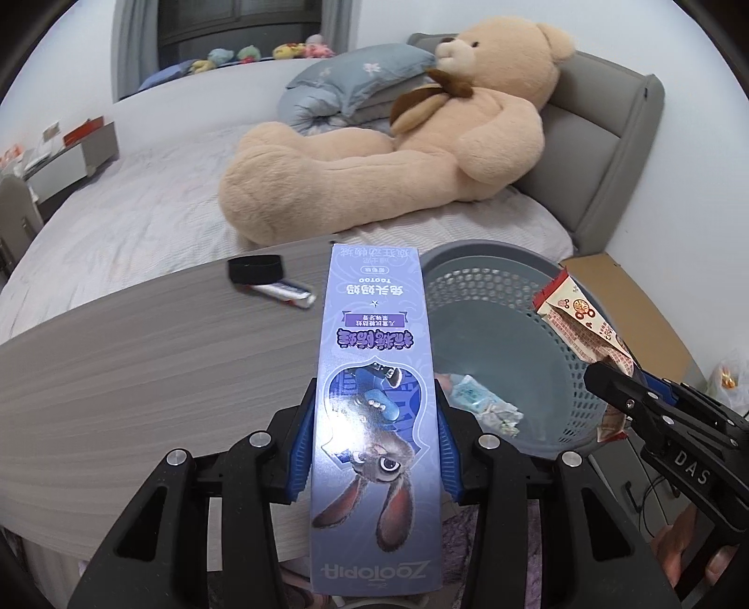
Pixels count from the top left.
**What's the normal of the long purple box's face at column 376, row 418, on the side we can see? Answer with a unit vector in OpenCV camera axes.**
(0.04, -0.58, -0.81)

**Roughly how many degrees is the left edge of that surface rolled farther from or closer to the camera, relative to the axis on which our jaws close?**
Closer by 1 degree.

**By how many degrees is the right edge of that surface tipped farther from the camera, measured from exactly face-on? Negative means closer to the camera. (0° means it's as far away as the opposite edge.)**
2

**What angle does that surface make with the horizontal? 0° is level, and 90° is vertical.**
9 degrees.

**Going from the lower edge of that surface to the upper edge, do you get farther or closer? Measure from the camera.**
Farther.

